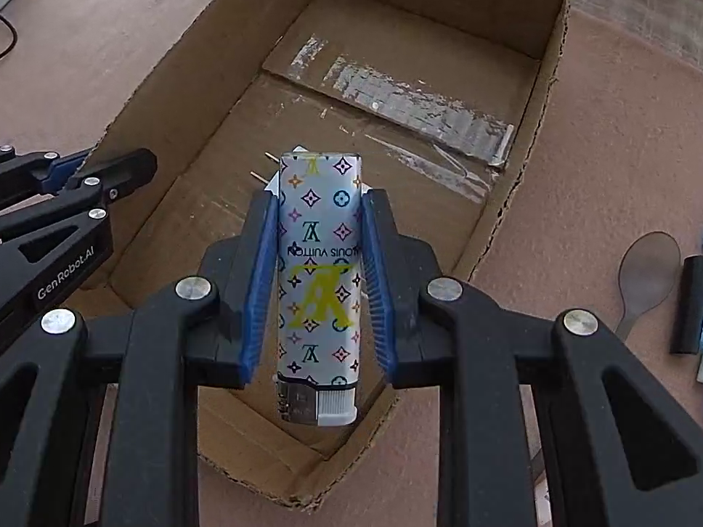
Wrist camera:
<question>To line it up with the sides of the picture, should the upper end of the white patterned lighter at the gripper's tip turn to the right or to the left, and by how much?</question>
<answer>Turn it 1 degree to the right</answer>
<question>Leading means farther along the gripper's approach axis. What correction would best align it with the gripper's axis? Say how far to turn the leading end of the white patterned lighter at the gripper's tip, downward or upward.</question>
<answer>Turn it 56 degrees downward</answer>
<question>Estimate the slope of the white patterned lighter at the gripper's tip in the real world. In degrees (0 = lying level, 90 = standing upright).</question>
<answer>14 degrees</answer>
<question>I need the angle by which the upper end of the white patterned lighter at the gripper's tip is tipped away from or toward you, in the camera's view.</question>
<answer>7 degrees toward me</answer>
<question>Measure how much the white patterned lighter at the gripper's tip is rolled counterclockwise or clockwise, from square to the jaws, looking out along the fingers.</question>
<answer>1 degree counterclockwise</answer>
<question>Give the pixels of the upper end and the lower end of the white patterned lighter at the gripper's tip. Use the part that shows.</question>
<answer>[319, 148] and [323, 421]</answer>
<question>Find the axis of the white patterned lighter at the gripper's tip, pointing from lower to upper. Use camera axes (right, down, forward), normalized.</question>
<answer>(-0.02, -1.00, -0.06)</answer>
